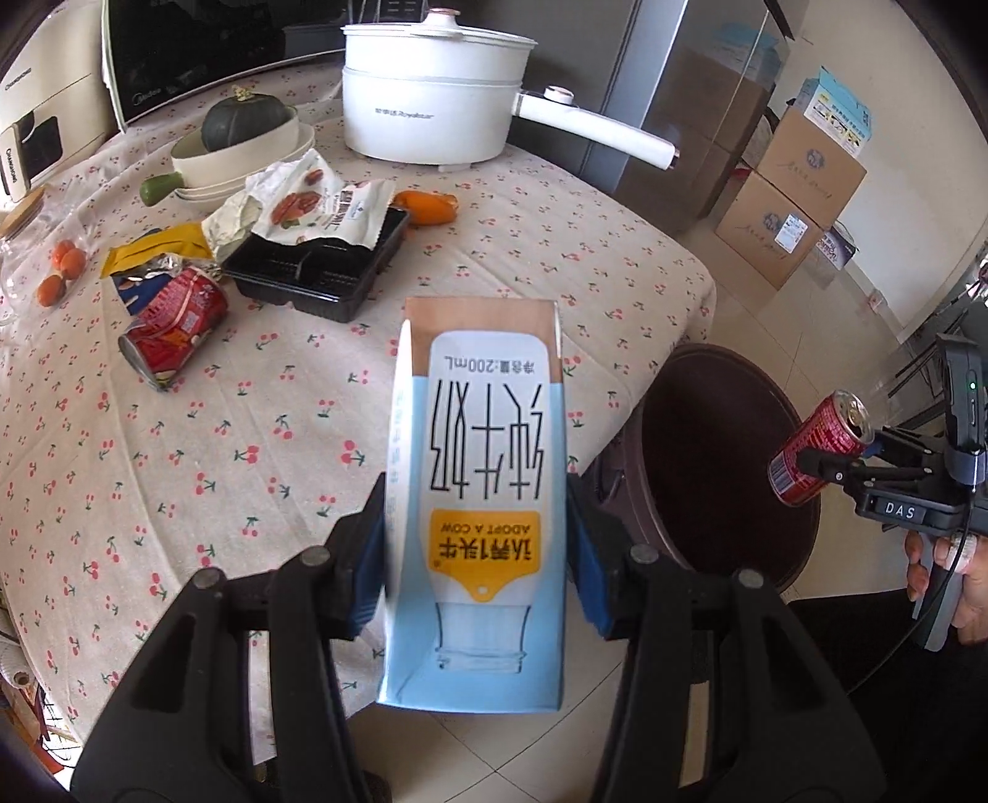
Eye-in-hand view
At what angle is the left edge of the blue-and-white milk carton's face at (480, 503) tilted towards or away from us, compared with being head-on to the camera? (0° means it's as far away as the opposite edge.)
3° towards
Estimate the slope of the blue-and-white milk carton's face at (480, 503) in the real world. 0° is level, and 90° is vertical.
13°
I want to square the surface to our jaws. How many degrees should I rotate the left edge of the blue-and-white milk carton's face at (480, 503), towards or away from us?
turn it 1° away from us
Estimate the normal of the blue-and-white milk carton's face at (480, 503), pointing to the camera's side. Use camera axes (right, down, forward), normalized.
x=0.08, y=-0.31, z=-0.95
